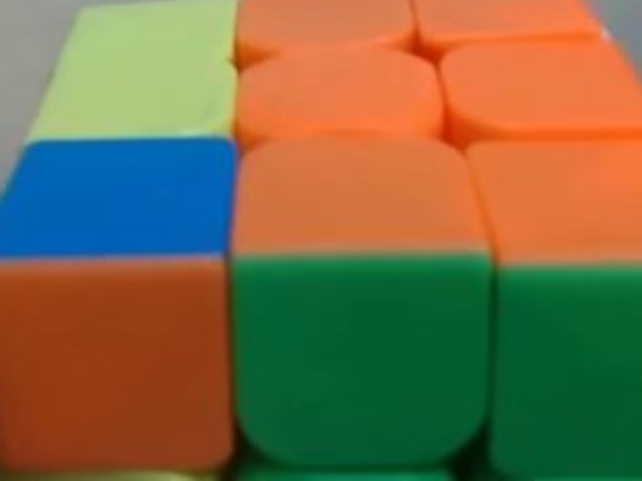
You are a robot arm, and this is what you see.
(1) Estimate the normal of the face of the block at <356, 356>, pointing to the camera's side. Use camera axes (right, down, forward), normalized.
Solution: (0.00, 0.52, -0.86)
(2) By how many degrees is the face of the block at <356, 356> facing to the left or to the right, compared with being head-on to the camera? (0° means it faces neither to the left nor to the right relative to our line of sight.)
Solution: 1 degree right
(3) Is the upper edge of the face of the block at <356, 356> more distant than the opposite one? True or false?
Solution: false
